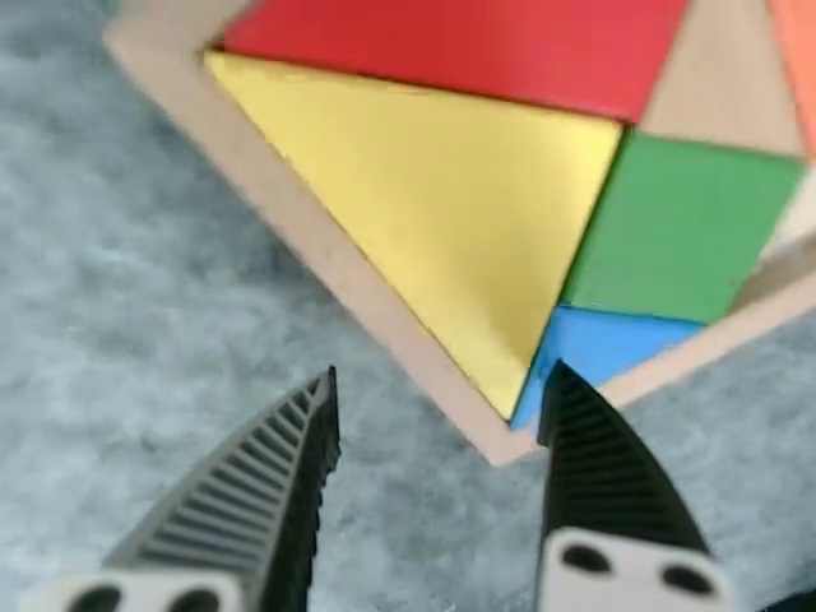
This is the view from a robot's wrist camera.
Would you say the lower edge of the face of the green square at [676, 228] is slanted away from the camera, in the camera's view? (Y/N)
Y
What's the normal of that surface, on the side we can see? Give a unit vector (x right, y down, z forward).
[0.05, 0.55, -0.83]
